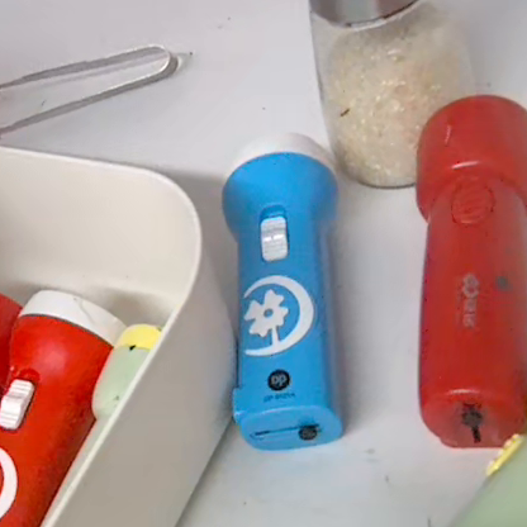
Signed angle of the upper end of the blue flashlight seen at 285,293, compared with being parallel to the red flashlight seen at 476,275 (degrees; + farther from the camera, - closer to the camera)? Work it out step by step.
Ends: upper 280,134; lower 289,448
Axis, lower to upper (right, down, forward): [-0.02, -0.81, 0.58]
Other ends: upper 482,96; lower 471,447
Other axis, lower to upper: [0.14, -0.79, 0.60]
Result: -1
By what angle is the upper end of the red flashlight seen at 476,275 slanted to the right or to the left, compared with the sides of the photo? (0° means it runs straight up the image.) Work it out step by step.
Ends: upper 482,96; lower 471,447
Result: to the right by 2°
